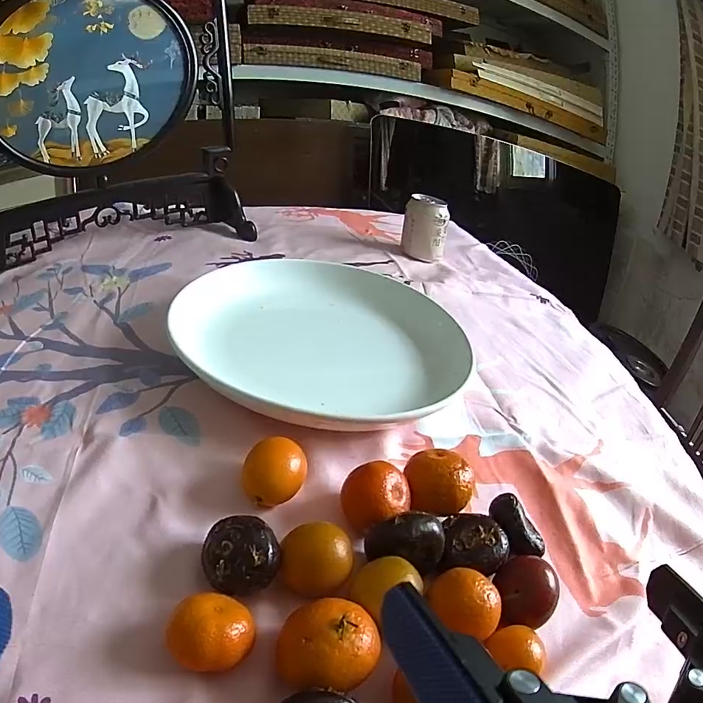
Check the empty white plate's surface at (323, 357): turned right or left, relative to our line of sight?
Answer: right
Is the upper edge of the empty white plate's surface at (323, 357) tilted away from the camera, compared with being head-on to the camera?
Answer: yes
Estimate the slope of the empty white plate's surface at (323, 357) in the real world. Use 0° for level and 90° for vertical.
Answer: 1 deg
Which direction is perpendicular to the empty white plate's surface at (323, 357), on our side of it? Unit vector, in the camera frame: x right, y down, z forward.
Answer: x=0.17, y=-0.84, z=-0.51
